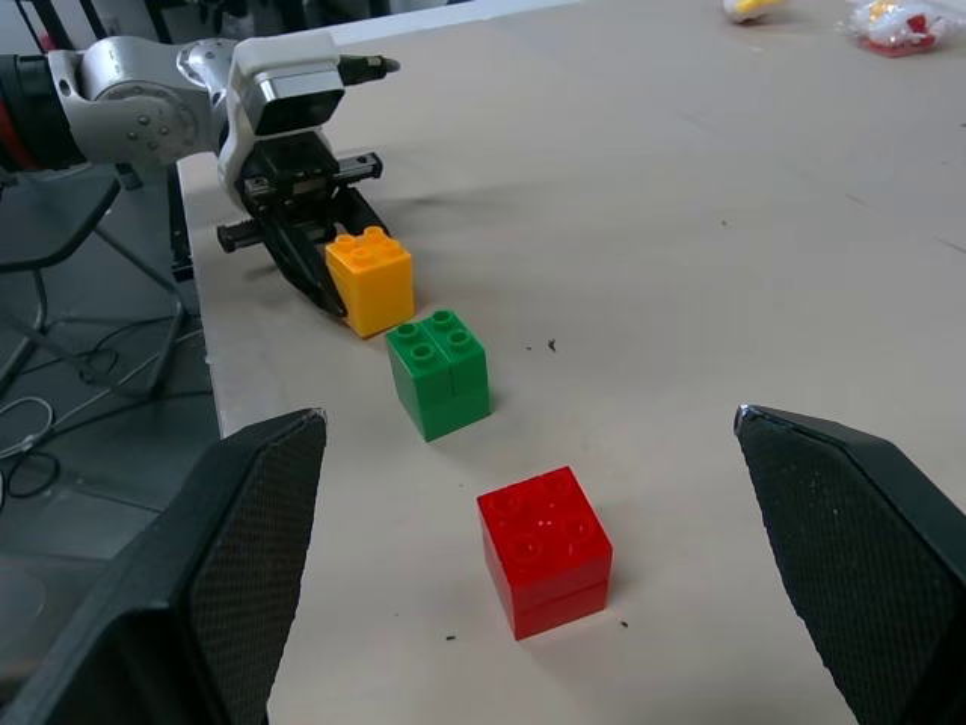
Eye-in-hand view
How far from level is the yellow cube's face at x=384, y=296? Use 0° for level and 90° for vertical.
88°.
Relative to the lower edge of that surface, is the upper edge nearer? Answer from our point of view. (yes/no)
Yes.
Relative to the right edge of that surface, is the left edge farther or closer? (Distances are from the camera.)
Closer.
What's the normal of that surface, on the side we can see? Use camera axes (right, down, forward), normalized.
(0.51, 0.58, -0.64)
